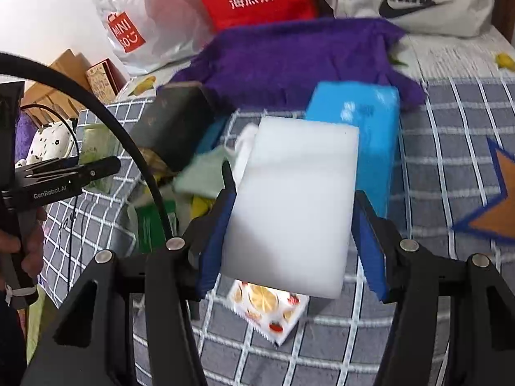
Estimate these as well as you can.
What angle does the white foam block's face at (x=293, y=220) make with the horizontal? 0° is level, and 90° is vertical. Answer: 14°
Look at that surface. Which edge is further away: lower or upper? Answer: Upper
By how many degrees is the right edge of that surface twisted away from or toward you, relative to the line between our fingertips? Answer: 1° toward
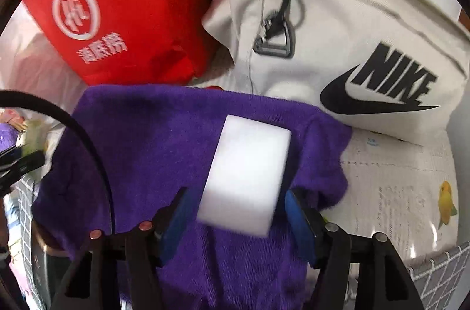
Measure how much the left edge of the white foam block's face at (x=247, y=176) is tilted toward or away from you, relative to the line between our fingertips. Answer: 3° away
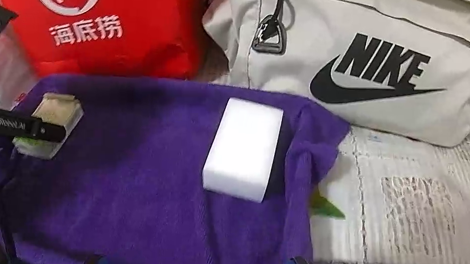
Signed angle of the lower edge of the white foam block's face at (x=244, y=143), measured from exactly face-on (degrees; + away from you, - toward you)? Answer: -36
